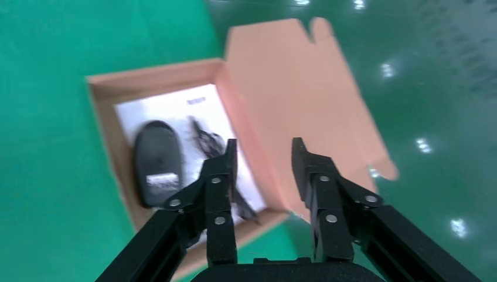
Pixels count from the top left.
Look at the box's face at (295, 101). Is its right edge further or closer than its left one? Further.
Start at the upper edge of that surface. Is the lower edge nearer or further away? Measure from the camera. Nearer.
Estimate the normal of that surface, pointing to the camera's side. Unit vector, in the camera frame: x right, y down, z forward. [0.35, -0.18, -0.92]
